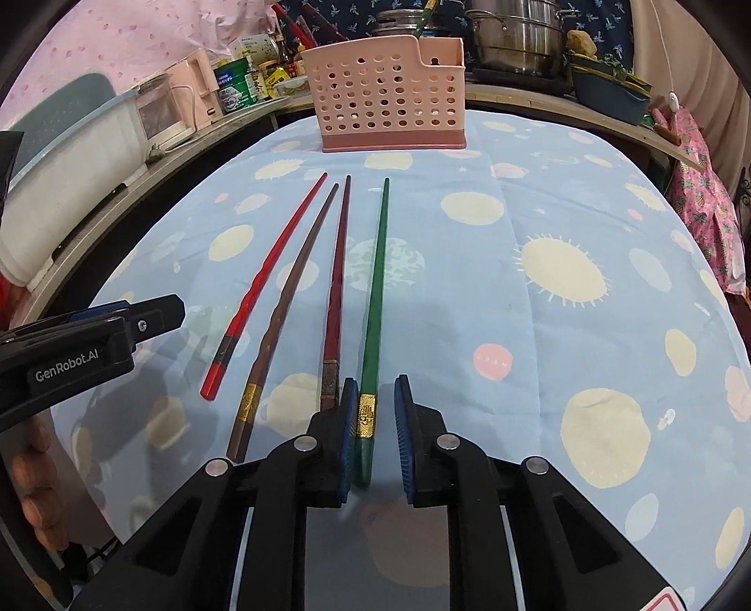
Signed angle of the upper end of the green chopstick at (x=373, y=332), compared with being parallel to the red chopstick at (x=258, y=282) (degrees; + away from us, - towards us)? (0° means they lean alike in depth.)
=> 2
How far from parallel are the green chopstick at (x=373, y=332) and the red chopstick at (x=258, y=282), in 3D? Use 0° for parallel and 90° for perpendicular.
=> 6°.
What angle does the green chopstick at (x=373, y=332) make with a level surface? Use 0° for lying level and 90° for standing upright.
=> 1°.
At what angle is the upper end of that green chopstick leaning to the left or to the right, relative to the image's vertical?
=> 5° to the right.
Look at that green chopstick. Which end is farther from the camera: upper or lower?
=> The upper end.
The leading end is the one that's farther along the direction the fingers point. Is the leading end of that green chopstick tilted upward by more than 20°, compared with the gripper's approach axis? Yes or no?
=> Yes.
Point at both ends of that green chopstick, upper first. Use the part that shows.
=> (x=386, y=177) and (x=360, y=487)
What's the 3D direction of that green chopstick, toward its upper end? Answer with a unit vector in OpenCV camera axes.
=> x=0.07, y=-0.77, z=0.64
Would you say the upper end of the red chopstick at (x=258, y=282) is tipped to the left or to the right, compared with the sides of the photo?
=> To the right.
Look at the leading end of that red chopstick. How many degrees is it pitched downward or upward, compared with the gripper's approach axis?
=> 39° upward.
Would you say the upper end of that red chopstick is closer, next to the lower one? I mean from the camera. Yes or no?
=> No.
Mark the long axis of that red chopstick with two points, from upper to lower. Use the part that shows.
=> (x=326, y=172) and (x=205, y=399)
